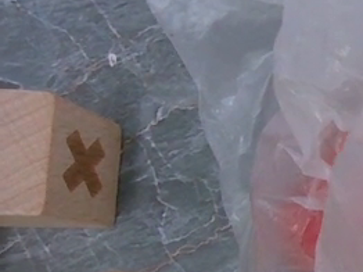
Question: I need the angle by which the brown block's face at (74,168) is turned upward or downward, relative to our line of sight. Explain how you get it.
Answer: Normal (right, down, forward): [0.92, 0.02, -0.40]
Result: 3° down

